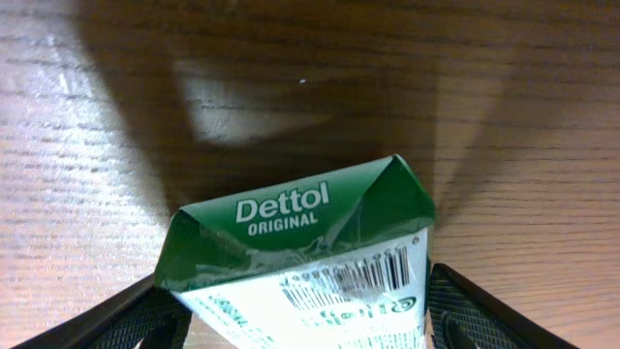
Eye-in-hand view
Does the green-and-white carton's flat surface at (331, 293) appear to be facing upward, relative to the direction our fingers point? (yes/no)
no
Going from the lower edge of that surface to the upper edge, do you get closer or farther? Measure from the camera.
closer
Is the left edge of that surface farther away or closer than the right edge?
closer
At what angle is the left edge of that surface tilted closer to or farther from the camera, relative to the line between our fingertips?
7° closer
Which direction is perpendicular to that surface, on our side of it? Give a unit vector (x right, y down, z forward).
x=0.12, y=0.65, z=-0.75
